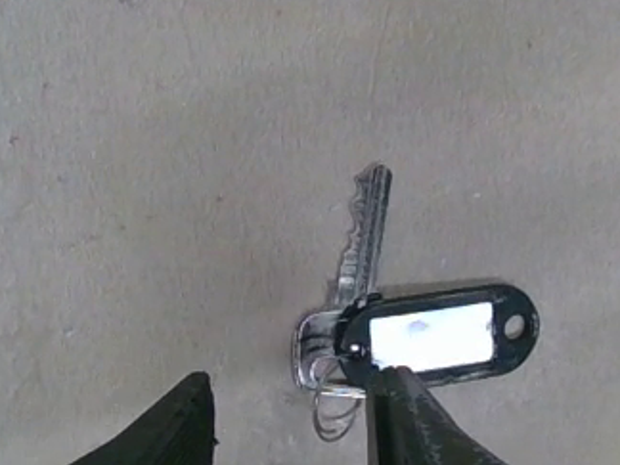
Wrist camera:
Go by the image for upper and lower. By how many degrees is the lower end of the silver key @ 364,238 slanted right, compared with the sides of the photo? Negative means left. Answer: -12
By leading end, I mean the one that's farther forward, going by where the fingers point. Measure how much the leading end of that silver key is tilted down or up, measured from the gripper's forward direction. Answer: 50° up
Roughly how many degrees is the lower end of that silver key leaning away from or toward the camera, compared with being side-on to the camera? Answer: 7° away from the camera
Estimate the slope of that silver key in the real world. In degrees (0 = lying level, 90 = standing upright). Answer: 1°
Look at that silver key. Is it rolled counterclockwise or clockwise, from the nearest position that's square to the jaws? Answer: clockwise
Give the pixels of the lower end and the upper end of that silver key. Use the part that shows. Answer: 349,311 and 379,164
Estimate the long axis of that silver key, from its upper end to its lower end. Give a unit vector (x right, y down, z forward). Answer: (-0.19, 0.97, 0.13)
